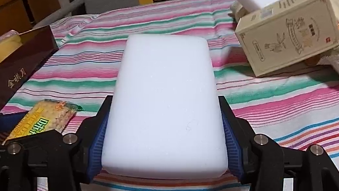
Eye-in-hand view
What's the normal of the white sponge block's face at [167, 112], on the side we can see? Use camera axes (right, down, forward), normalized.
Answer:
x=0.05, y=-0.59, z=-0.81
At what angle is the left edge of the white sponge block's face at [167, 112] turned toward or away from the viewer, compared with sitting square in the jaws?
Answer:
toward by 2 degrees
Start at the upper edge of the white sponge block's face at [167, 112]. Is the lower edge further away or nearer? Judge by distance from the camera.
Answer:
nearer
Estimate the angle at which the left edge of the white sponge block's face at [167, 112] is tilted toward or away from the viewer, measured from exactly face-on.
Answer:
toward by 3 degrees
